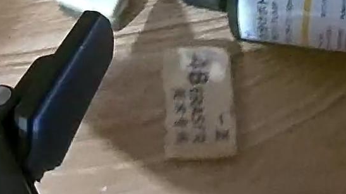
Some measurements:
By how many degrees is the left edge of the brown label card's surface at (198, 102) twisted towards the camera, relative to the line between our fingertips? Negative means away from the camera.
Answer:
8
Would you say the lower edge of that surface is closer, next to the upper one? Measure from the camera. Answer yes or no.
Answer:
yes
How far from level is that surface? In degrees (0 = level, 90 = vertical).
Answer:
1 degree
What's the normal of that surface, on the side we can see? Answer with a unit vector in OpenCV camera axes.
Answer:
[-0.03, -0.24, -0.97]
